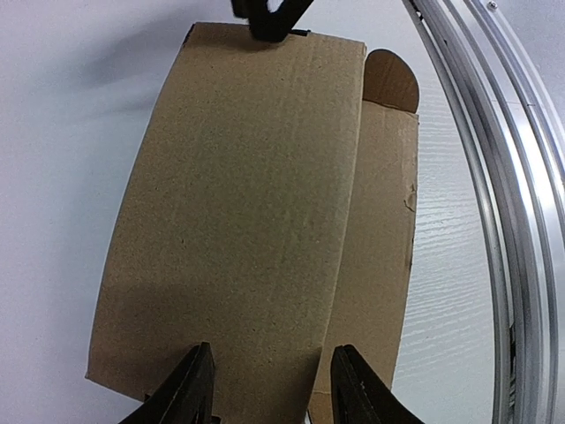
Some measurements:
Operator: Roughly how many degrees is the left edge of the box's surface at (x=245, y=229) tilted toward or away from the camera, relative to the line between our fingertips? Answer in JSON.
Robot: {"direction": "away", "degrees": 1}
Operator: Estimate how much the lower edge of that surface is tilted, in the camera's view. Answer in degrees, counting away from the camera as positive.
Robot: -11
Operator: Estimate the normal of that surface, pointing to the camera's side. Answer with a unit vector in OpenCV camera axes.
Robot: (0.01, -0.24, -0.97)
